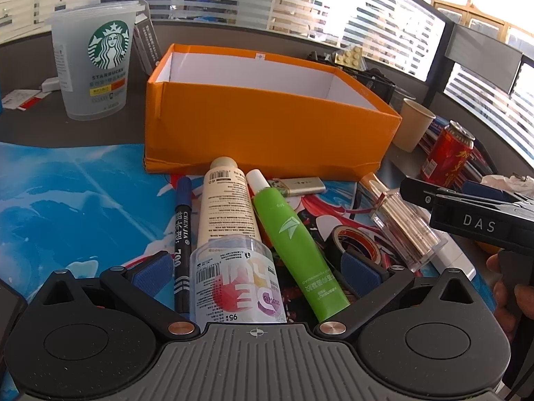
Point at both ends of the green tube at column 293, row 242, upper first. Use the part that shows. column 249, row 171 and column 336, row 314
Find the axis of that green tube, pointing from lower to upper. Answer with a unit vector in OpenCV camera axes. (-0.47, -0.77, 0.43)
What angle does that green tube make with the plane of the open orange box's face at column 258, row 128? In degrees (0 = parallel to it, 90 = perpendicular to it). 66 degrees.
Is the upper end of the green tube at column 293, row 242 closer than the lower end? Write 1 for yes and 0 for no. 0
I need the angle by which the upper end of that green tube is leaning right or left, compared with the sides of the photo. 31 degrees left.
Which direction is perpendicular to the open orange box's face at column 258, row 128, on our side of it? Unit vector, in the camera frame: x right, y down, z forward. (0.18, 0.68, -0.72)
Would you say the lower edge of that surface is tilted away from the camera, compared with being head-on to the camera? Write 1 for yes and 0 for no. 1
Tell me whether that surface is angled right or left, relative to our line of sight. Right.
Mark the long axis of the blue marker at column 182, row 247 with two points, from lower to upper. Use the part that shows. column 182, row 317 and column 185, row 176
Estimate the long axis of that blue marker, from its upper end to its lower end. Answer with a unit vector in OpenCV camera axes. (0.19, 0.68, -0.71)
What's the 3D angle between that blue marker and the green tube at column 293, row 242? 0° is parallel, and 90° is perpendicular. 23 degrees.
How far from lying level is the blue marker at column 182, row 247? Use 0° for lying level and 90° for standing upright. 1 degree.
